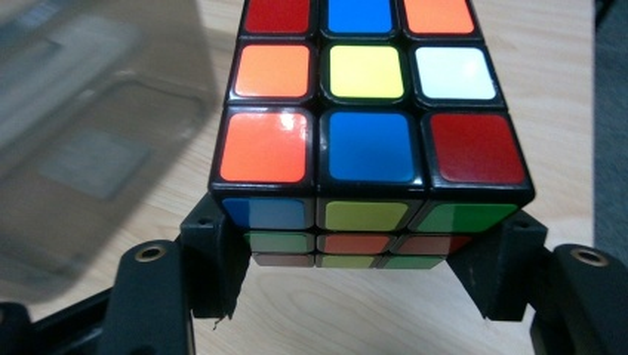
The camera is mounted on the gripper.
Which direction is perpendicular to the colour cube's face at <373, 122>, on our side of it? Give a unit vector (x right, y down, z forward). [-0.01, -0.39, -0.92]
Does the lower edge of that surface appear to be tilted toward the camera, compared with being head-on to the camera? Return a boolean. true
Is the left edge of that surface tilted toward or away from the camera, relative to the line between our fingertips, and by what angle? 1° away
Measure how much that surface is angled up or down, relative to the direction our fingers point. 40° up
